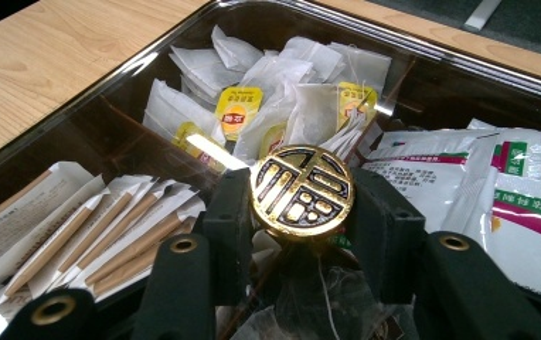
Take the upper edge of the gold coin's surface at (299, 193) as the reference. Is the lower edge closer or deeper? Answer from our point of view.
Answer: closer
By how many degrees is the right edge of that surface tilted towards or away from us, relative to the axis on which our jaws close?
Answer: 5 degrees towards
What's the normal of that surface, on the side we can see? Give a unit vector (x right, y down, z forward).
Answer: [-0.08, -0.58, -0.81]
